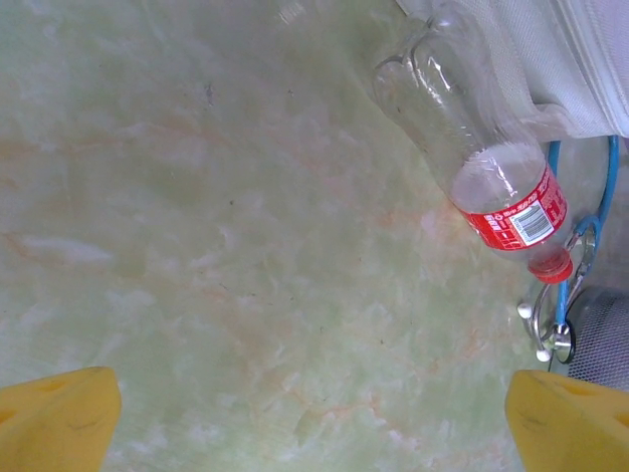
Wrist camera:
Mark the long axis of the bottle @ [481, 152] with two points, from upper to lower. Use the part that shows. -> [403, 28] and [560, 281]
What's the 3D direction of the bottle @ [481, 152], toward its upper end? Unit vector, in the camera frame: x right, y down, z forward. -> x=-0.64, y=-0.64, z=-0.43
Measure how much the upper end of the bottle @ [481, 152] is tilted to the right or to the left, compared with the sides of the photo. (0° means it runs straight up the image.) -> 32 degrees left
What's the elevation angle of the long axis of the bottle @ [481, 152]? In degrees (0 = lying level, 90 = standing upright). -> 4 degrees
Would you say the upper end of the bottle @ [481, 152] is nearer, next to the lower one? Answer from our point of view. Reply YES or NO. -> YES
